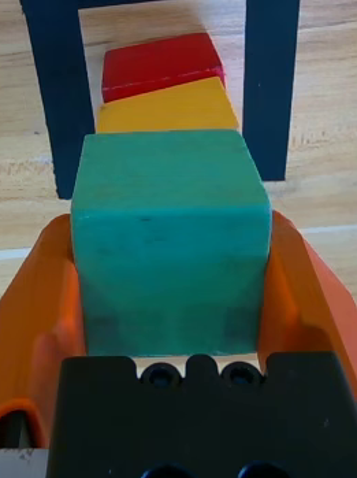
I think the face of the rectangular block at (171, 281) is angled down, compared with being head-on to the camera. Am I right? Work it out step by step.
Normal (right, down, forward): [0.11, 0.53, -0.84]
Result: Yep
